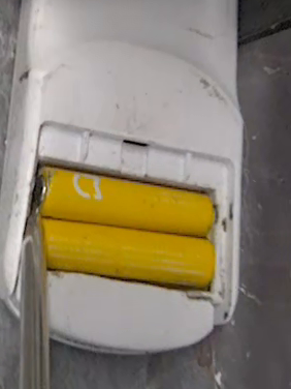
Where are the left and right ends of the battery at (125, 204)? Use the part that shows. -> (38, 191) and (215, 218)
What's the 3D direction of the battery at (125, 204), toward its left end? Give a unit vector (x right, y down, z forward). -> (-0.92, -0.13, -0.38)
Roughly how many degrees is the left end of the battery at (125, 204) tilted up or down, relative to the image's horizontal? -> Up by 9 degrees
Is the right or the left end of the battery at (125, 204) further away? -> The right end
